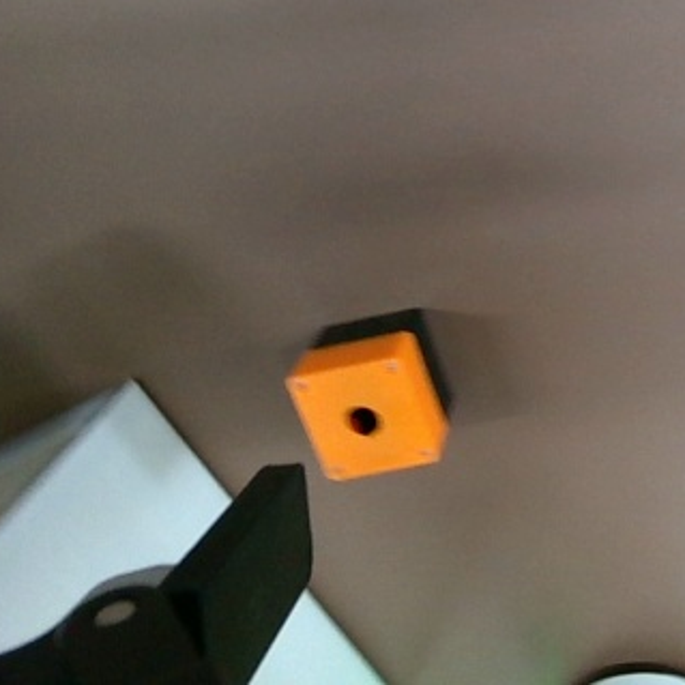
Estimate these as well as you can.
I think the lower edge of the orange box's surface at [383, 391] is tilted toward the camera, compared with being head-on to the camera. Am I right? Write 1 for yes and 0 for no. 0
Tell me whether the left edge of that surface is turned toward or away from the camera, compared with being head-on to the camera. Away from the camera
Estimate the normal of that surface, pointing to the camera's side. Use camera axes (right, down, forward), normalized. [-0.28, 0.50, -0.82]
